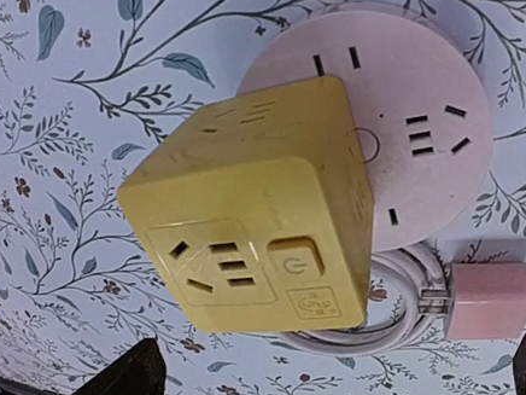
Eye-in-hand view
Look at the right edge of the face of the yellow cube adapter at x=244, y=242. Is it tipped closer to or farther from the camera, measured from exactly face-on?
Closer to the camera

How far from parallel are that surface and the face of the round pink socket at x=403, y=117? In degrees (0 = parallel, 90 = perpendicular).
1°

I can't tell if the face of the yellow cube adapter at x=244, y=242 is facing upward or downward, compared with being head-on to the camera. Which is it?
Downward

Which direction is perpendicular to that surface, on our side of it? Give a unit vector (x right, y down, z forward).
x=-0.26, y=0.54, z=-0.80

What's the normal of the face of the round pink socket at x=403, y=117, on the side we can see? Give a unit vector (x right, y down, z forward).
x=-0.26, y=0.53, z=-0.81

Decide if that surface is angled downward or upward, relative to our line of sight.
Downward

